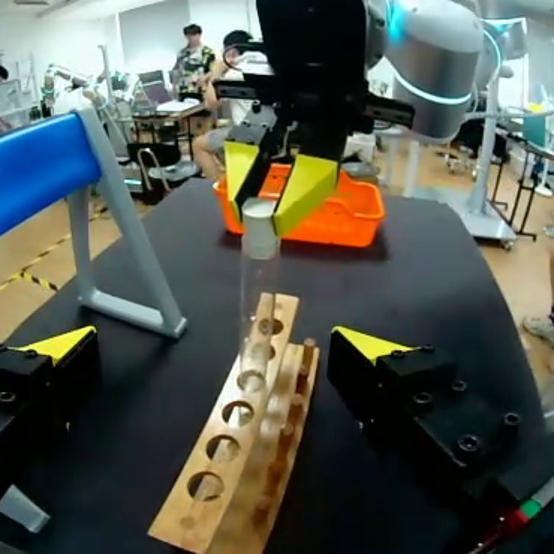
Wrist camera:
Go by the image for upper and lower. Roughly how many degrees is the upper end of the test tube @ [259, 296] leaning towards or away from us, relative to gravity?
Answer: 3° away from us
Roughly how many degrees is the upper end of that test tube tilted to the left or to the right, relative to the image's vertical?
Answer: 3° to the right
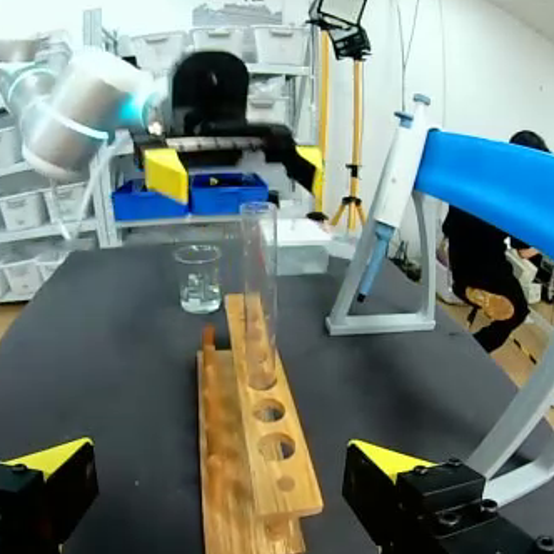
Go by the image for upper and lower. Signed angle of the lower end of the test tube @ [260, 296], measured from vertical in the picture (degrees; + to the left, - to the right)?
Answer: -1
